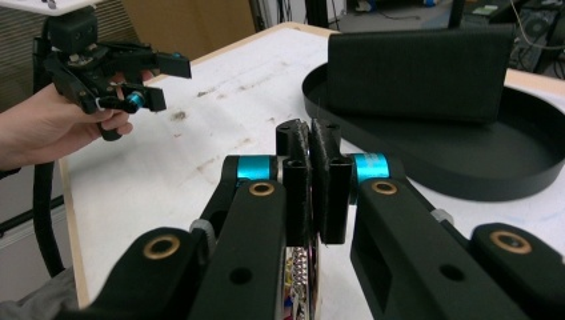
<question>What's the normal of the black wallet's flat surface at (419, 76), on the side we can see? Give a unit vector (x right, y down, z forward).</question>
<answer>(-0.44, 0.26, -0.86)</answer>
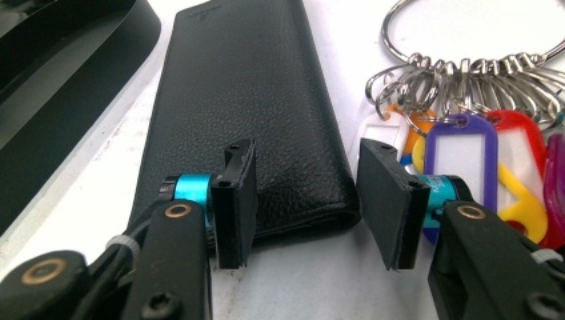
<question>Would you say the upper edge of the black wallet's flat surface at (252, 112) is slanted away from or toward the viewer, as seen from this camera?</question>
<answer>away from the viewer</answer>
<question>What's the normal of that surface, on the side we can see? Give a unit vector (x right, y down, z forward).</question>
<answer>(-0.27, -0.53, -0.80)</answer>
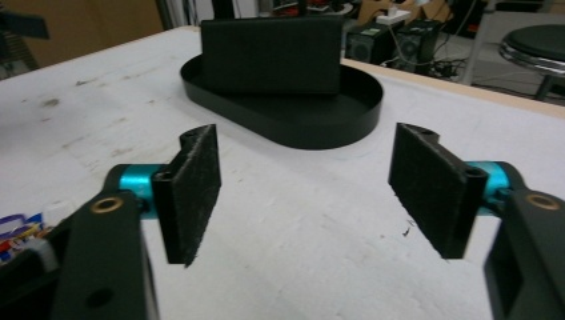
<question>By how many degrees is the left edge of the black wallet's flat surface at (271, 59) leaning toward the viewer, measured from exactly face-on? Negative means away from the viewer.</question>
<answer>-14</answer>
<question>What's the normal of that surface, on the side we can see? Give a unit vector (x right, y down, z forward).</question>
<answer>(-0.21, 0.23, -0.95)</answer>
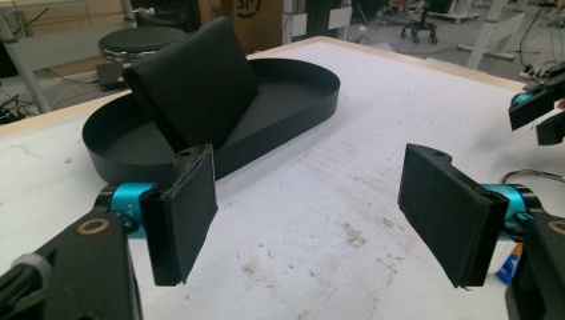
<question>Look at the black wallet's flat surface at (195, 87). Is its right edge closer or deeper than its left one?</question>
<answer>deeper</answer>
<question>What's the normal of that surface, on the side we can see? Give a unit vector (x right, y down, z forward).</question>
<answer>(0.88, -0.21, -0.42)</answer>
